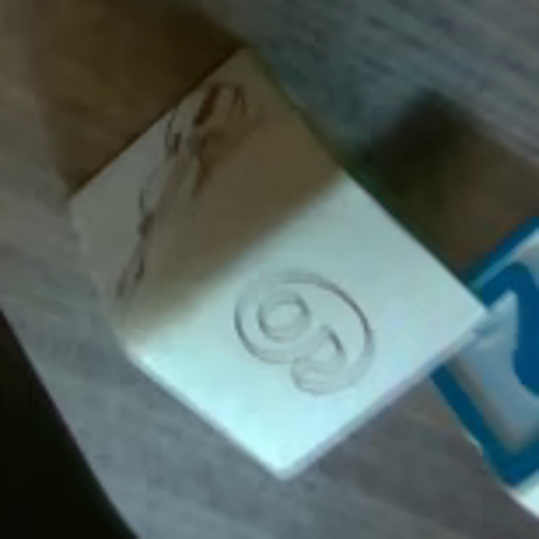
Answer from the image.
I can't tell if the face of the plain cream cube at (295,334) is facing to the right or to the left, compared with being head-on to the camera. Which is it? to the right
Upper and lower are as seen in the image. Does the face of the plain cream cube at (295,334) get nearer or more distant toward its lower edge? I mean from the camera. more distant
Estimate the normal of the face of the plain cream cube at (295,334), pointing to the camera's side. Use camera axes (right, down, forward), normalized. x=0.33, y=0.59, z=-0.74
